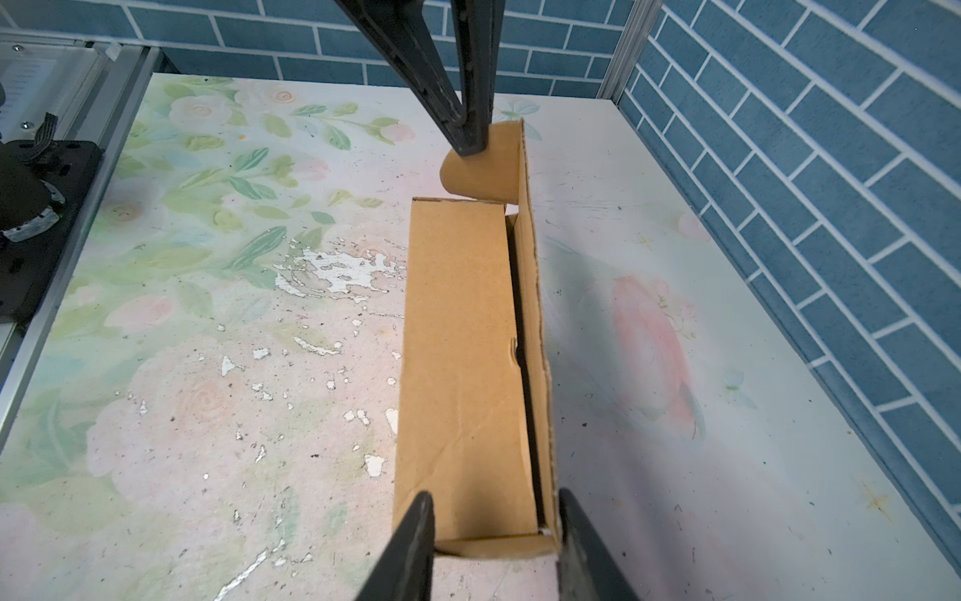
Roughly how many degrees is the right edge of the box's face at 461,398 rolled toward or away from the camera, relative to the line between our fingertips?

1° away from the camera

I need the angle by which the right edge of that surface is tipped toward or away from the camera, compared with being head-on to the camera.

3° toward the camera

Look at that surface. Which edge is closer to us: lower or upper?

the lower edge

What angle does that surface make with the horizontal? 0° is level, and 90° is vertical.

11°

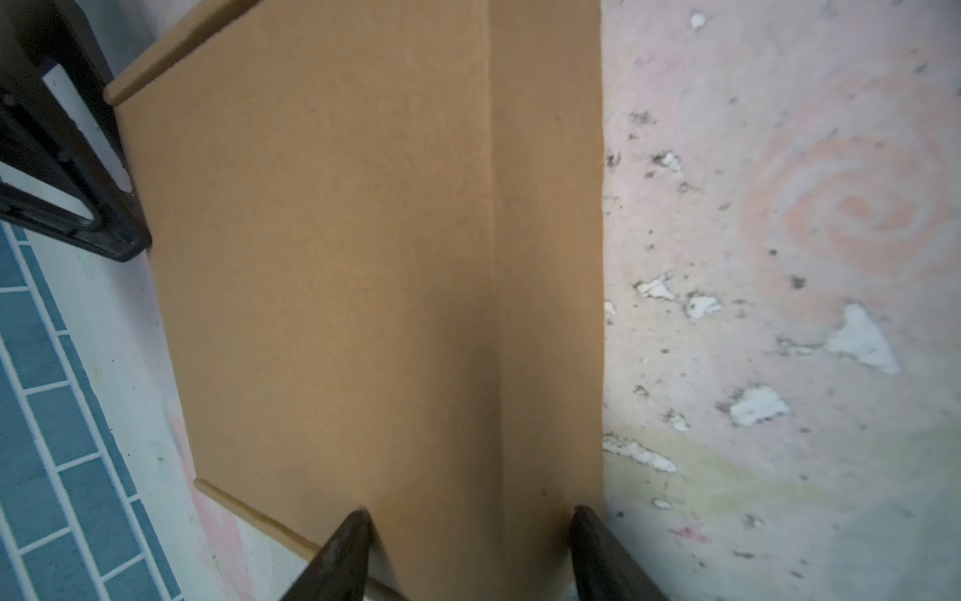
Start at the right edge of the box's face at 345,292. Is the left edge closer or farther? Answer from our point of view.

farther

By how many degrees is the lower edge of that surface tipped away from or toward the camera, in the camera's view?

7° away from the camera

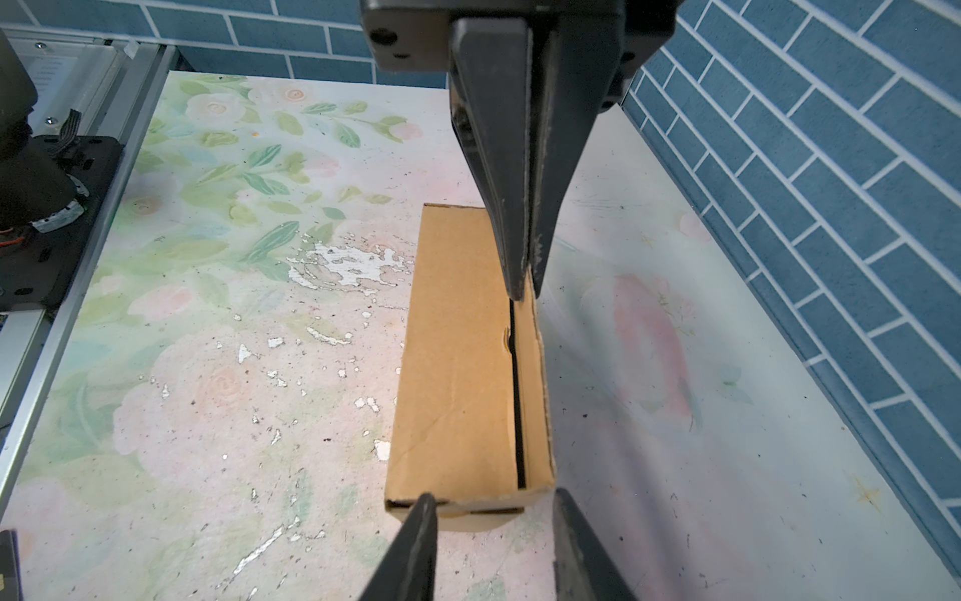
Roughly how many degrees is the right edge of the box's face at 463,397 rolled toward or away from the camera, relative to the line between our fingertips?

4° away from the camera

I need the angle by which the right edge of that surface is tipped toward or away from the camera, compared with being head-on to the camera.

1° away from the camera

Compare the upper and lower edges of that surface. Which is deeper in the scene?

the upper edge

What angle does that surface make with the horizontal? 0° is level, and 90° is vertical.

7°

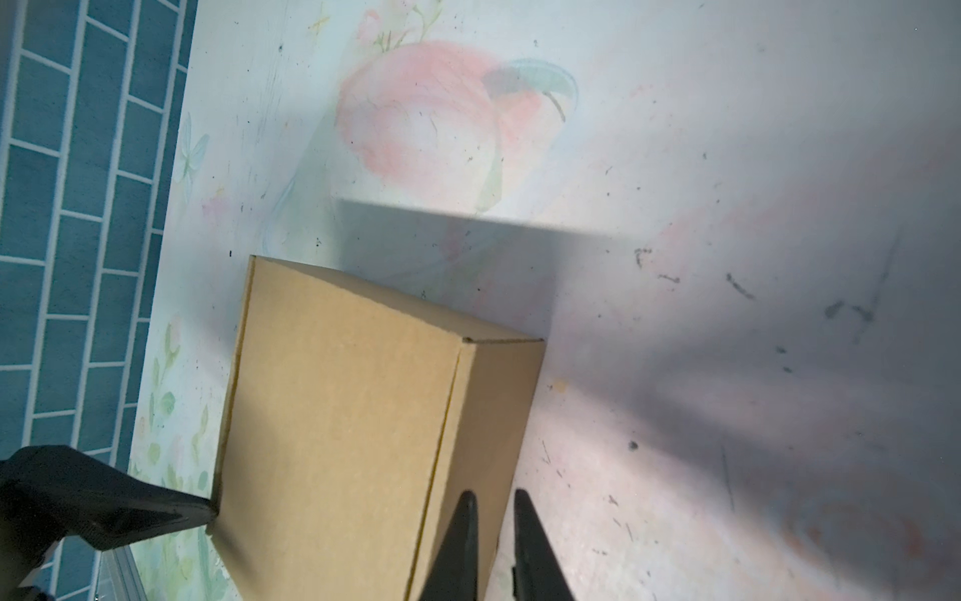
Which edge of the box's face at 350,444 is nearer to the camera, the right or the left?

the right edge

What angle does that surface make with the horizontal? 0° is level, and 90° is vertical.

3°

